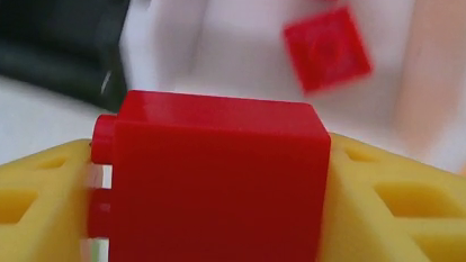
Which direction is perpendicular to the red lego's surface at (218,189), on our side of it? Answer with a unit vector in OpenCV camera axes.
[0.01, 0.37, -0.93]
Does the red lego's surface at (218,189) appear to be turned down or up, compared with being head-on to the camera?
Down.
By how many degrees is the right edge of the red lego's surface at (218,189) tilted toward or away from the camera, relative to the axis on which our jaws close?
3 degrees toward the camera.
